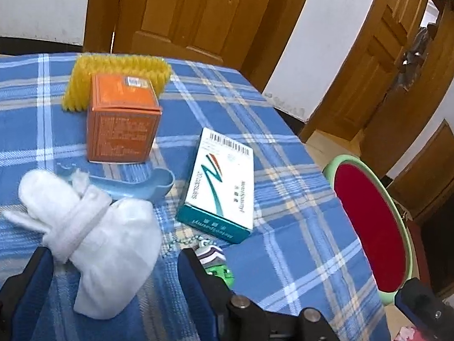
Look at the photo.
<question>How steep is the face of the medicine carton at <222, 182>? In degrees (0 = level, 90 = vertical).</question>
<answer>3 degrees</answer>
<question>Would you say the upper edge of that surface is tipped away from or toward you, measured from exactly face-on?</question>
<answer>away from me</answer>
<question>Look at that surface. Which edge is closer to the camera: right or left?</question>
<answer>the left edge</answer>
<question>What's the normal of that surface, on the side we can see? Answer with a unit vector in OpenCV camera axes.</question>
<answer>x=0.44, y=-0.67, z=-0.60</answer>
